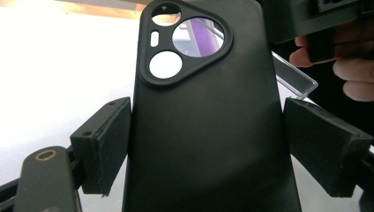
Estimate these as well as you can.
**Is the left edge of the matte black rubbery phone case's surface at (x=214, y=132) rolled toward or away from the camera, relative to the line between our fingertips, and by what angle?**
Away by 3°

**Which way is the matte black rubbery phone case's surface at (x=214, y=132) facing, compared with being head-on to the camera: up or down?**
Up

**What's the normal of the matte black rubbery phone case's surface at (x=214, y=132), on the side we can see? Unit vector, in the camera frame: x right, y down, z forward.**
[-0.06, -0.28, -0.96]

